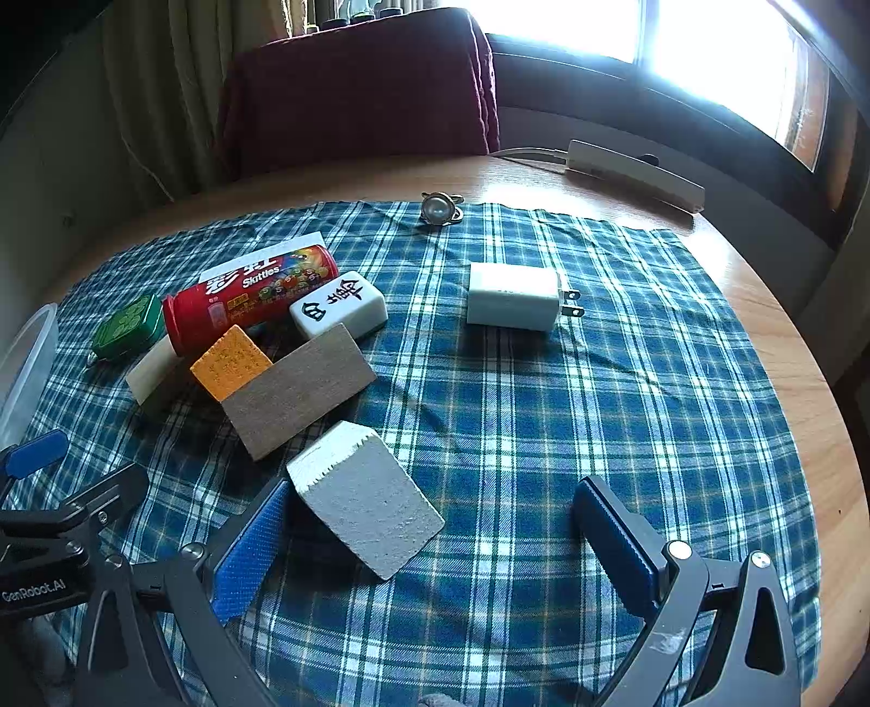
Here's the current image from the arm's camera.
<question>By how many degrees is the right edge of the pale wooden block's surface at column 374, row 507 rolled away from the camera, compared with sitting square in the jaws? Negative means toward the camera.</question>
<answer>30</answer>
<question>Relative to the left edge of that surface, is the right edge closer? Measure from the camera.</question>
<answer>No</answer>
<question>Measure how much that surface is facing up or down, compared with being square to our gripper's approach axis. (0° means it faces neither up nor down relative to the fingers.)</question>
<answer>18 degrees up</answer>
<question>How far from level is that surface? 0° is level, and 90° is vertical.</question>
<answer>44 degrees</answer>
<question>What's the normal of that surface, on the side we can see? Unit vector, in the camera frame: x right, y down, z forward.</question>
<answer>x=0.50, y=-0.13, z=-0.85</answer>
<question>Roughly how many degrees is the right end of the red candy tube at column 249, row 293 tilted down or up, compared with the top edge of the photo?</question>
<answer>25 degrees up</answer>
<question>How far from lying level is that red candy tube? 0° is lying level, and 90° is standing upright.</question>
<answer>7 degrees</answer>
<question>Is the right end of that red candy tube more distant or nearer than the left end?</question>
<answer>More distant</answer>
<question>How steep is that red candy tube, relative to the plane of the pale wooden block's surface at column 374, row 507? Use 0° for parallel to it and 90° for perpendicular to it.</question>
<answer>2 degrees</answer>
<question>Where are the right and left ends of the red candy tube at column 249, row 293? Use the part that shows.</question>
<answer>column 334, row 259 and column 168, row 335</answer>
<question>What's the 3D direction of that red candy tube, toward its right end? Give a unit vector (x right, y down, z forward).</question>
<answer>x=0.74, y=-0.42, z=0.53</answer>
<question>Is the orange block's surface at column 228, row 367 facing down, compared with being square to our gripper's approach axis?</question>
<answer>No</answer>
